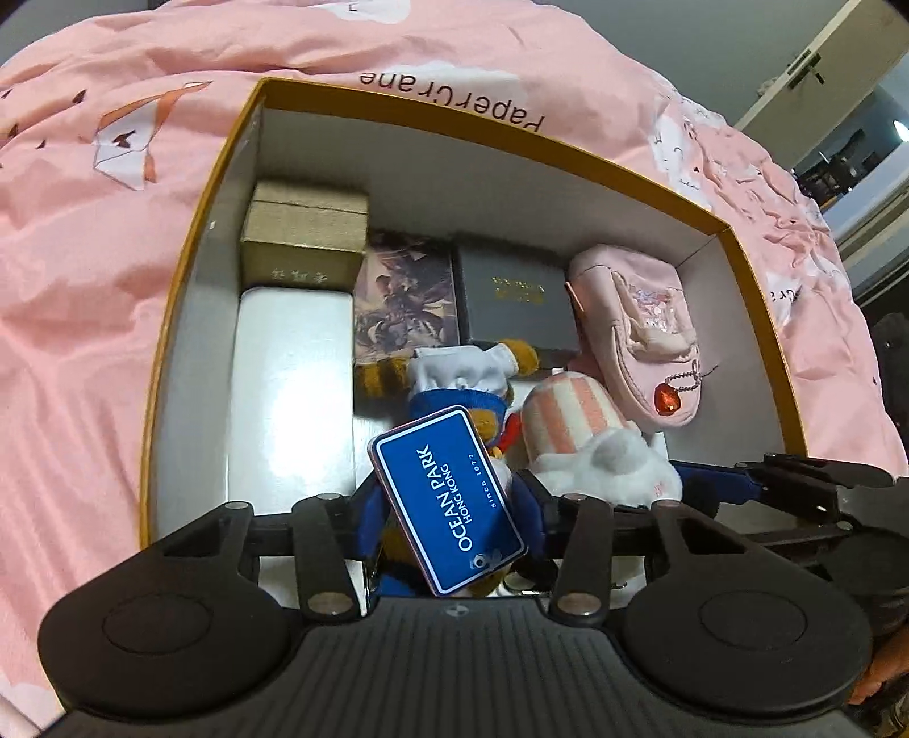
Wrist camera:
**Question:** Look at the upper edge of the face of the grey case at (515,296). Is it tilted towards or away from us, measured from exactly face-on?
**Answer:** Away

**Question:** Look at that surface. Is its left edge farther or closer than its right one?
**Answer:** Closer

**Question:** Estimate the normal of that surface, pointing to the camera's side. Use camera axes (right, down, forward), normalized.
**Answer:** (0.35, -0.37, -0.86)

